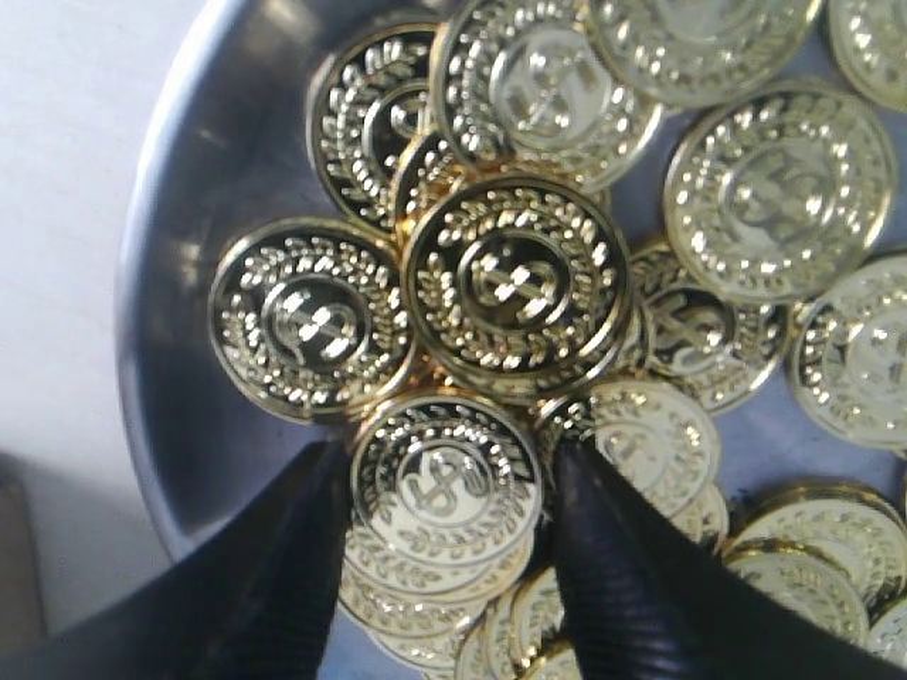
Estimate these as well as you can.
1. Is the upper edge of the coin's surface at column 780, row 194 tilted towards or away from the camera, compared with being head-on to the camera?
towards
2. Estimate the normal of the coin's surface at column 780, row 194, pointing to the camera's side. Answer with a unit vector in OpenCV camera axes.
x=-0.03, y=0.38, z=-0.93
